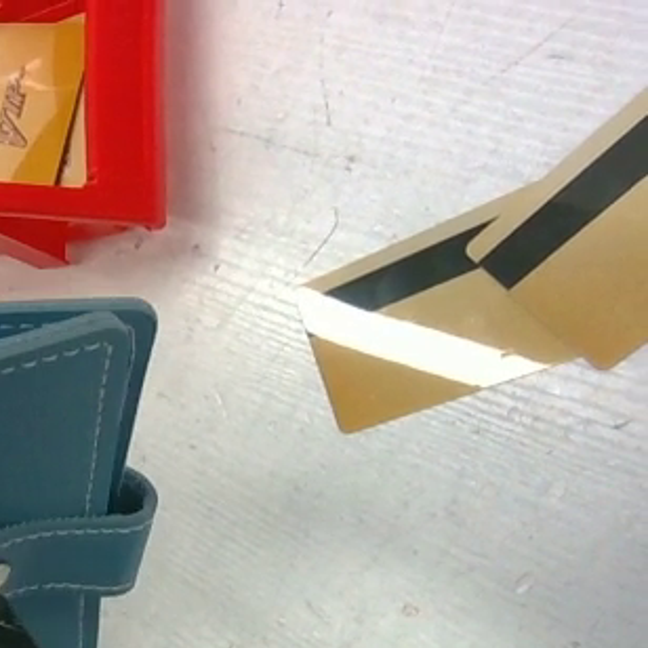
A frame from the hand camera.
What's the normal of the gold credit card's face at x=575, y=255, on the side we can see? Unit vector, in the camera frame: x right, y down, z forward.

[-0.24, -0.19, -0.95]

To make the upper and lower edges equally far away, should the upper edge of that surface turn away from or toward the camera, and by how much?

turn it toward the camera by 14°

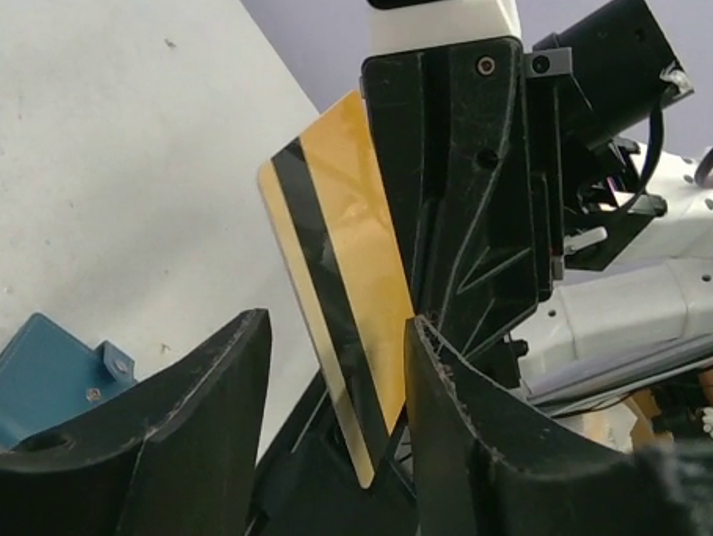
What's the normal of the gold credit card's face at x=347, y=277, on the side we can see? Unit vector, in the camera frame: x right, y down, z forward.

[0.87, -0.01, -0.49]

